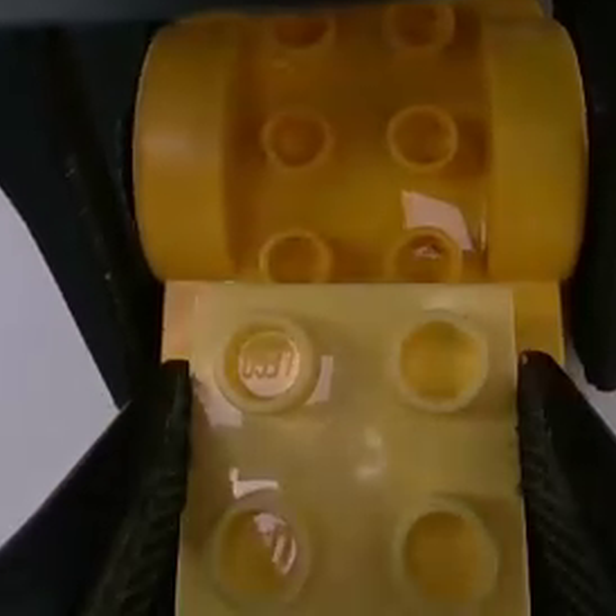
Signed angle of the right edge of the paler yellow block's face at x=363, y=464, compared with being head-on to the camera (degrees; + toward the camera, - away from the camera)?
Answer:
2
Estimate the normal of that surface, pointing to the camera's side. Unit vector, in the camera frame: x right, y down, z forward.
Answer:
(-0.09, -0.08, -0.99)
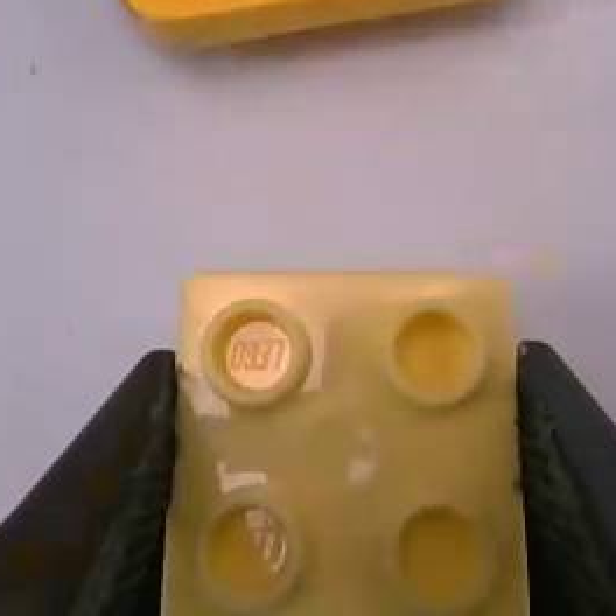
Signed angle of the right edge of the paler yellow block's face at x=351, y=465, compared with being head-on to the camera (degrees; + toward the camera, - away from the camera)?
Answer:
0
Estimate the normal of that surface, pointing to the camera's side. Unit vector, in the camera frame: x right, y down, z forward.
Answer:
(-0.04, 0.05, -1.00)
